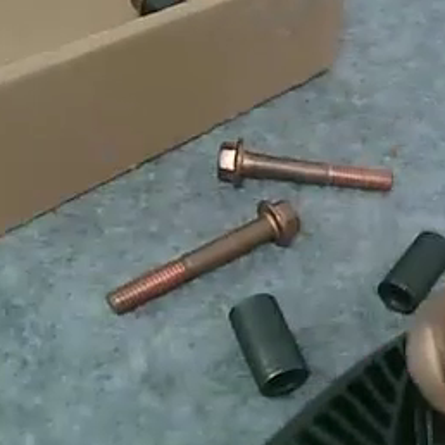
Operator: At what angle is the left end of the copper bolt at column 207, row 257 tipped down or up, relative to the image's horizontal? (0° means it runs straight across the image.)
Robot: 27 degrees down
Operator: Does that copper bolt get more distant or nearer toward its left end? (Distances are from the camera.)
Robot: nearer
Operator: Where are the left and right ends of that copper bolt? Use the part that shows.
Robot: column 110, row 306 and column 296, row 212
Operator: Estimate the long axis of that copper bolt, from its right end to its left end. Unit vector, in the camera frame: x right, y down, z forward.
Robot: [-0.85, 0.44, -0.30]
